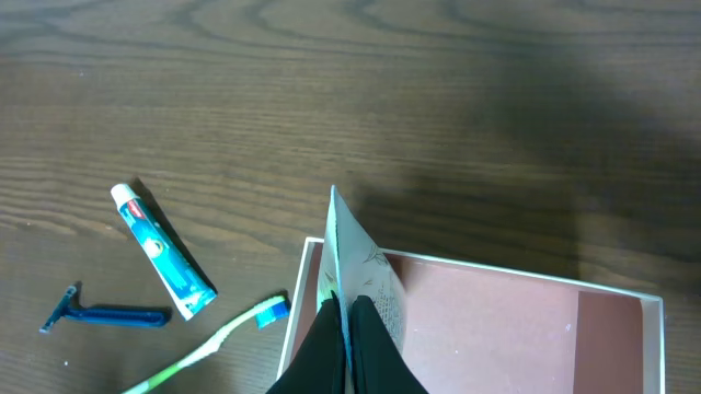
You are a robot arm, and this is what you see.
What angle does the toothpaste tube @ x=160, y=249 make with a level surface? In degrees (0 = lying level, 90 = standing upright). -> 5 degrees
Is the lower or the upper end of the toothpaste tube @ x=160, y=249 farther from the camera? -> upper
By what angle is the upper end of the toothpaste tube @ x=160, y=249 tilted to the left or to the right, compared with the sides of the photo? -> left by 34 degrees
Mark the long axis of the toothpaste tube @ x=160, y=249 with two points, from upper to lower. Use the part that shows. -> x=116, y=185 and x=202, y=309
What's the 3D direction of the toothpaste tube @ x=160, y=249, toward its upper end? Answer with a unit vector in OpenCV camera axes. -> [-0.64, -0.74, 0.19]
